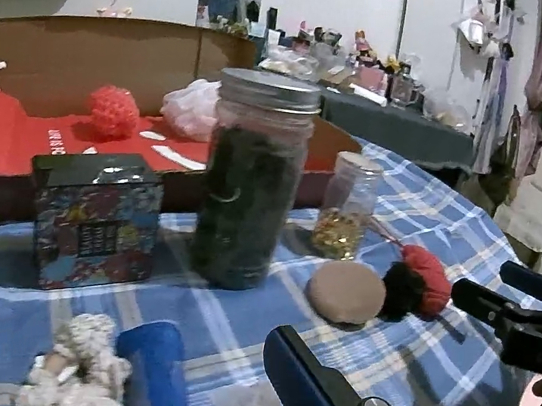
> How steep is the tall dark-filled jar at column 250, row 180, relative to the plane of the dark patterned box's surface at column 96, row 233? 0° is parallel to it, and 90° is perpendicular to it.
1°
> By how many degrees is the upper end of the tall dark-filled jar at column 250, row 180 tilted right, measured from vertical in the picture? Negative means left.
14
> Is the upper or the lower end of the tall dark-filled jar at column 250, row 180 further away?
the lower end
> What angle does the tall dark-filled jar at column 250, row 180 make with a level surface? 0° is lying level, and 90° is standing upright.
89°
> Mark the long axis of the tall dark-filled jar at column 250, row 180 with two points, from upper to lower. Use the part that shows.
column 273, row 73 and column 221, row 287
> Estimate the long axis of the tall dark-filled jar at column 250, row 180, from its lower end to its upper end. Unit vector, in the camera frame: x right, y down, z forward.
x=0.27, y=-0.88, z=-0.40
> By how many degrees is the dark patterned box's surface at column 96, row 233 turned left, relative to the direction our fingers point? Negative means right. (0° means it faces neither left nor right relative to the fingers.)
-15
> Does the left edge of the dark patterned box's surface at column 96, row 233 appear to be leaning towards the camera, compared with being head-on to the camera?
yes
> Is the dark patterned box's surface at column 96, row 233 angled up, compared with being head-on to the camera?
no
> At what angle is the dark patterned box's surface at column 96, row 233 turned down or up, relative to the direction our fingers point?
19° down
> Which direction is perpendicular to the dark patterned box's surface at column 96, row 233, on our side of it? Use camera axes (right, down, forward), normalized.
x=0.56, y=0.50, z=-0.67
